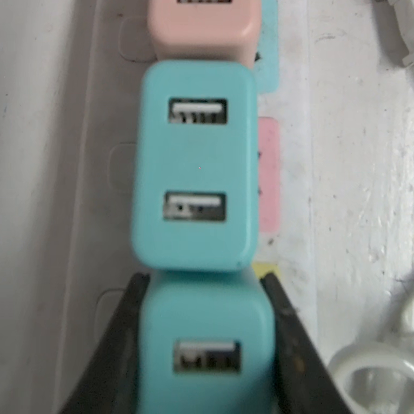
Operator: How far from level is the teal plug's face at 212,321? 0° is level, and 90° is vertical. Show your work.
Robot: Normal (right, down, forward): [0.00, 0.11, -0.99]
Up: [-0.02, 0.07, -1.00]
Result: 3°
